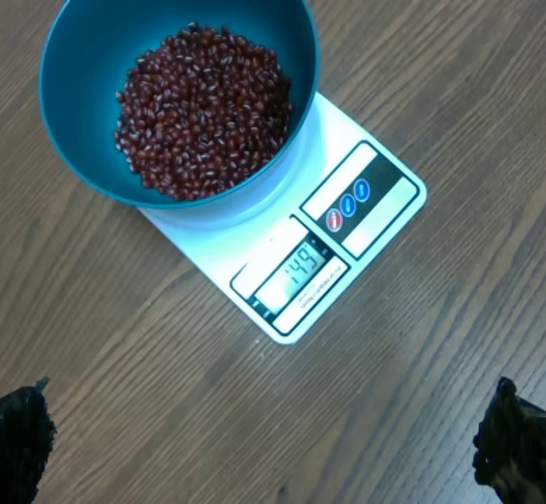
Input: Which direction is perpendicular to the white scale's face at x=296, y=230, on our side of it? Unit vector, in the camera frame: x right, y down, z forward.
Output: (-0.07, -0.08, -1.00)
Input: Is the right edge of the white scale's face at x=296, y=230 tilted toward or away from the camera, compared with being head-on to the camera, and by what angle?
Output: 1° toward
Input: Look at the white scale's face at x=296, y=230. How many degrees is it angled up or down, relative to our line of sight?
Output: 7° up
